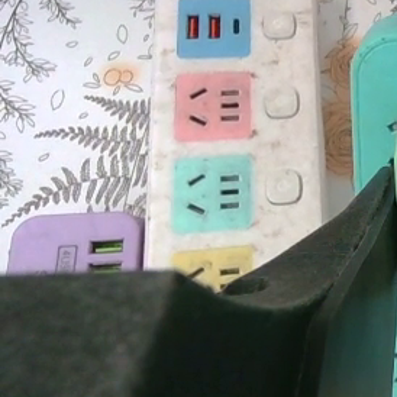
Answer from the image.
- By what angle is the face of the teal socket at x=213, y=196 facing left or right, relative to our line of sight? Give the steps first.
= Normal (right, down, forward): (-0.21, -0.18, -0.96)
Result: 11° left
